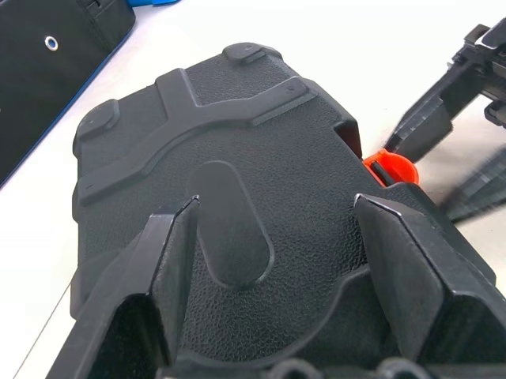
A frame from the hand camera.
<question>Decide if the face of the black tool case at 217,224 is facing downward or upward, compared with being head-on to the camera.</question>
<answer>Upward</answer>
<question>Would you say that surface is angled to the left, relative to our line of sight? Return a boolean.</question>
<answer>True</answer>
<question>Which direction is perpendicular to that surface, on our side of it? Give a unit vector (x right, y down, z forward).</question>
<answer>x=-0.29, y=-0.55, z=-0.78</answer>
